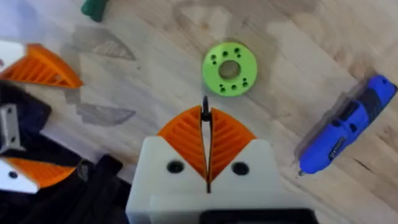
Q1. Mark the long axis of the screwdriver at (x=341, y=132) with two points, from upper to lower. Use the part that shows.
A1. (x=392, y=80) and (x=296, y=176)

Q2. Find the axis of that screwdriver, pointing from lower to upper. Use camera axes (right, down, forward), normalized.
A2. [0.52, -0.77, -0.36]

